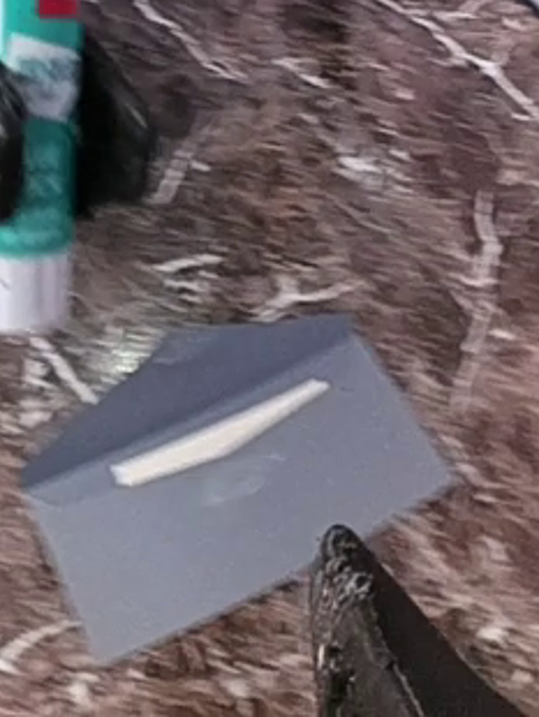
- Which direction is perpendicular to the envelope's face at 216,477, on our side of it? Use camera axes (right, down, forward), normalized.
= [0.06, -0.44, -0.90]
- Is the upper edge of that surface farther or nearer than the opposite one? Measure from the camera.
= farther
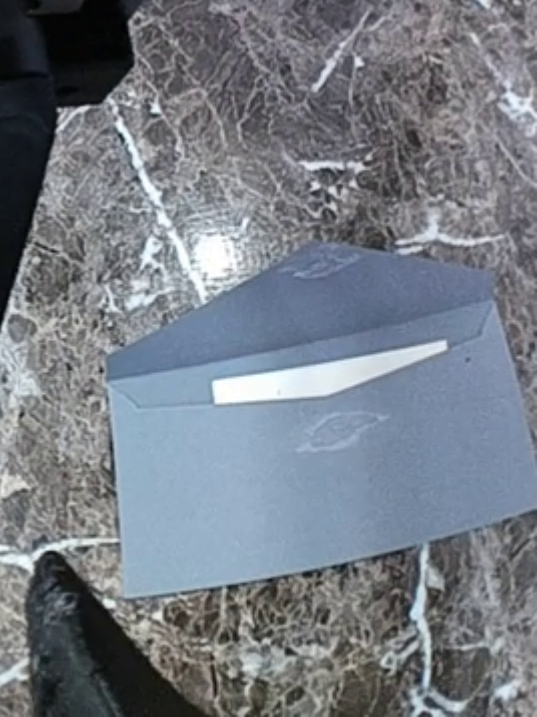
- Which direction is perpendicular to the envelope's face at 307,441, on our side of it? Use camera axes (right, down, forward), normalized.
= [0.12, -0.29, -0.95]
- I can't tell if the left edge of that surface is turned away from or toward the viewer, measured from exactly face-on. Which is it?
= toward the viewer
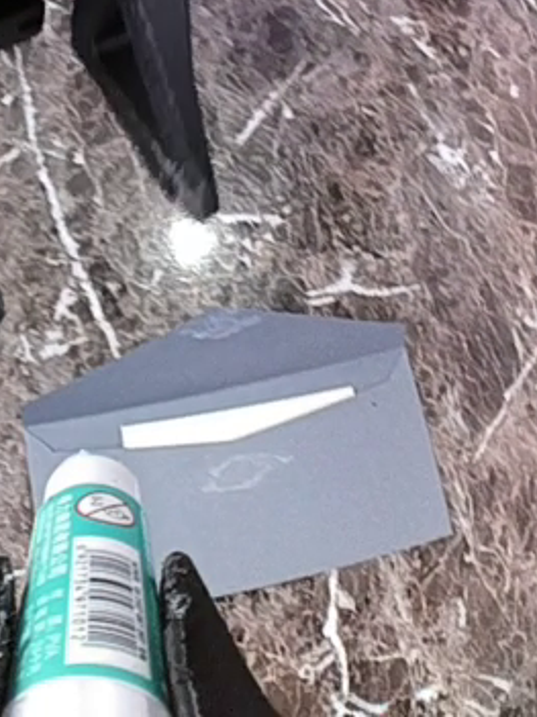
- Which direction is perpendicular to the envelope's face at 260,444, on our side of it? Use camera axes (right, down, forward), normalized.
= [0.13, -0.25, -0.96]
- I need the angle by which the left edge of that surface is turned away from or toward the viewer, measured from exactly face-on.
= 7° toward the viewer
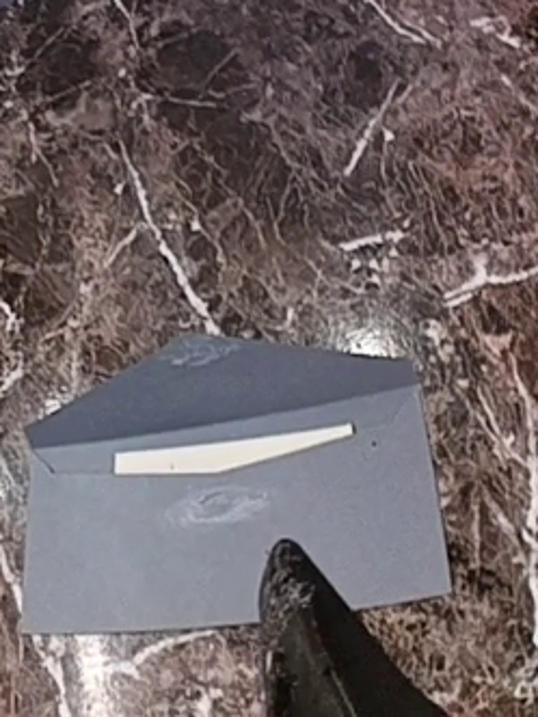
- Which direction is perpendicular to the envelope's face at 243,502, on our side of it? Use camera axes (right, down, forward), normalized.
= [-0.20, -0.44, -0.88]
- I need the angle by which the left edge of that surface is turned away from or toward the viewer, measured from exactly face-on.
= 13° away from the viewer
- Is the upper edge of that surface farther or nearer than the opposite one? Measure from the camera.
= farther
